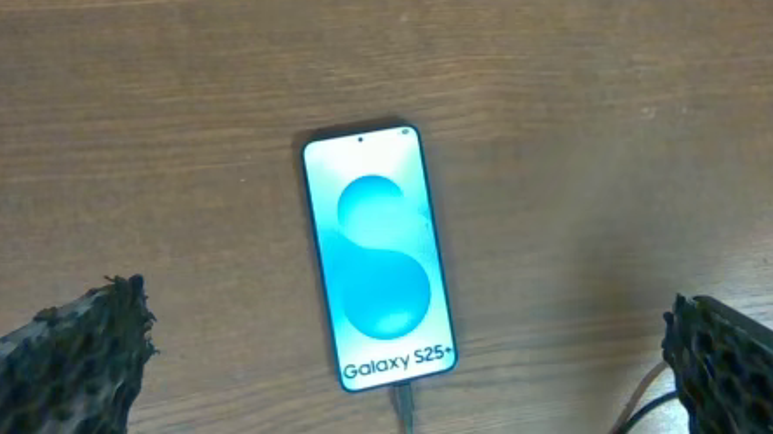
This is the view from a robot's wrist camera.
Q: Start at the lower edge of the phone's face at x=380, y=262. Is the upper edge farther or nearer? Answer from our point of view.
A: nearer
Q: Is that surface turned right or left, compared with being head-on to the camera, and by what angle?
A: 4° right
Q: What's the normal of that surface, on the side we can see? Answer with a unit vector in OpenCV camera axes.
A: (0.07, 0.12, -0.99)
